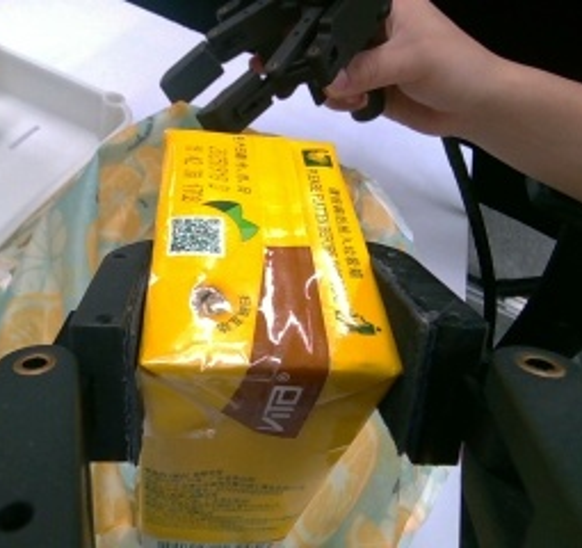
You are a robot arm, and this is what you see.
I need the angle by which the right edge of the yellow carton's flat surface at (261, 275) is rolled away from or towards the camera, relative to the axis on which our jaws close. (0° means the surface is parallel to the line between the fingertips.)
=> 4 degrees away
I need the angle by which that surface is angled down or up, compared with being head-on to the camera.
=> 40 degrees up
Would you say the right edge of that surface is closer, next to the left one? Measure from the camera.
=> no
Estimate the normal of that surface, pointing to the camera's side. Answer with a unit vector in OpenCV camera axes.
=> x=0.21, y=-0.63, z=-0.74
